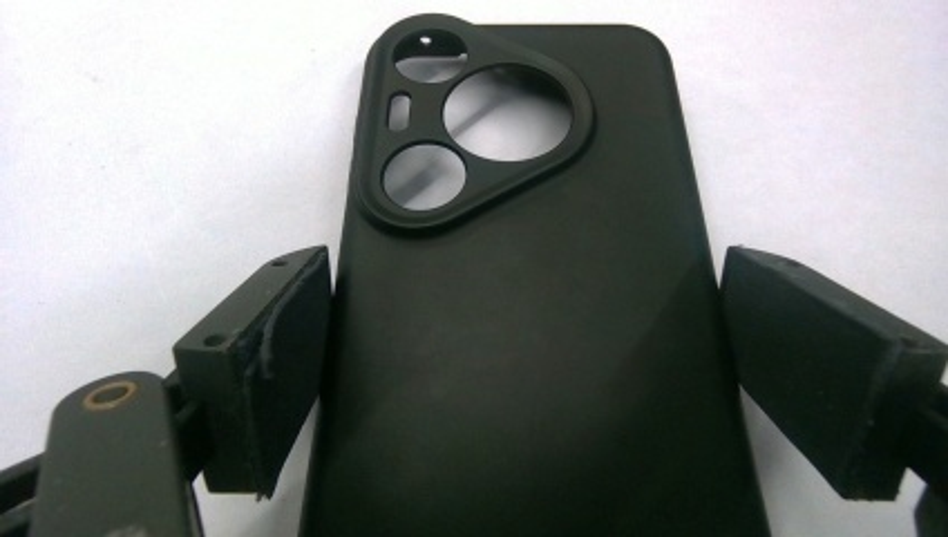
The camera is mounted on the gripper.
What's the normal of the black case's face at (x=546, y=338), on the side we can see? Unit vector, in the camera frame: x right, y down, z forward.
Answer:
[-0.01, -0.37, -0.93]
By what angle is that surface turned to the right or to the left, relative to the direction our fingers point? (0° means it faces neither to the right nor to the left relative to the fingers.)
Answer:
0°
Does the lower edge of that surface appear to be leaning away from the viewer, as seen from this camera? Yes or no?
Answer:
No
